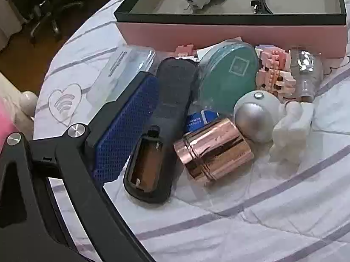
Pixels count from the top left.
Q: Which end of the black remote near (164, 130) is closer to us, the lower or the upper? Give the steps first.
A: Ends: upper (186, 57); lower (146, 203)
Axis, lower to upper (right, down, forward): (0.27, -0.94, 0.23)
Result: the lower end
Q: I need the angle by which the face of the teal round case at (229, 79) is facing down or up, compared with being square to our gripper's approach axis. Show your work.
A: Normal (right, down, forward): (0.07, 0.56, -0.82)
Fingers: (0.29, -0.68, 0.67)
Result: 8° up
